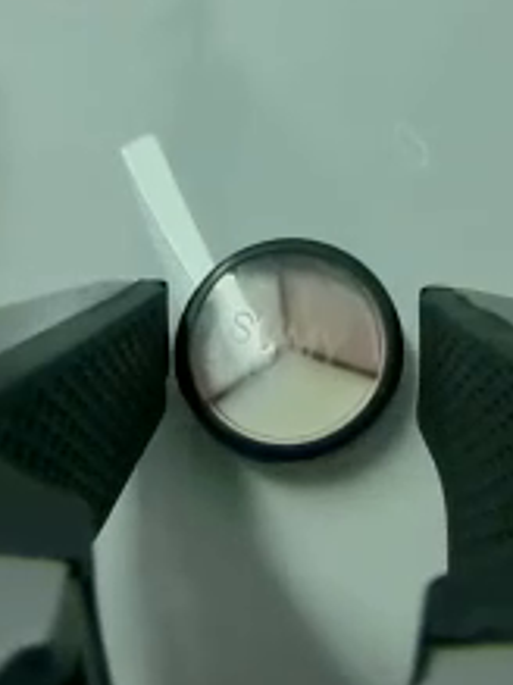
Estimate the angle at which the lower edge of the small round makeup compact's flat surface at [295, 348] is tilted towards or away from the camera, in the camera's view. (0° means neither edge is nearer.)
11 degrees towards.

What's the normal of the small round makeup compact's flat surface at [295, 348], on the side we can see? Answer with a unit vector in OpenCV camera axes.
x=-0.17, y=-0.20, z=-0.96

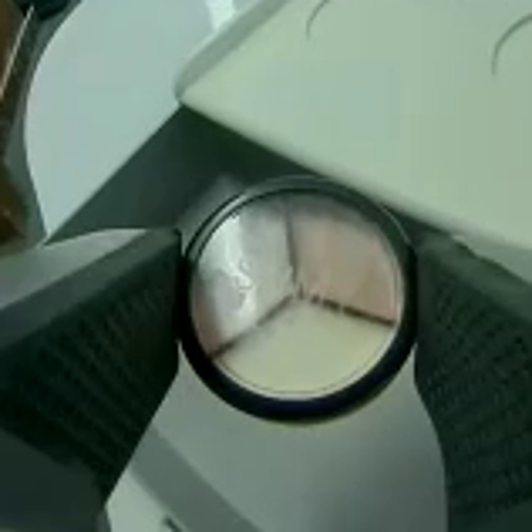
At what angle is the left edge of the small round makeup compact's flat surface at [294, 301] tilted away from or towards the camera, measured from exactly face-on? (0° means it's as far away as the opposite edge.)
0 degrees.

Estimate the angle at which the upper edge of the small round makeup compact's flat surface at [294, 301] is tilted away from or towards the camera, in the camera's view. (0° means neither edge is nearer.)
5 degrees towards.

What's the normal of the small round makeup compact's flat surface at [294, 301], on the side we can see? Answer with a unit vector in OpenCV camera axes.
x=-0.05, y=0.03, z=-1.00

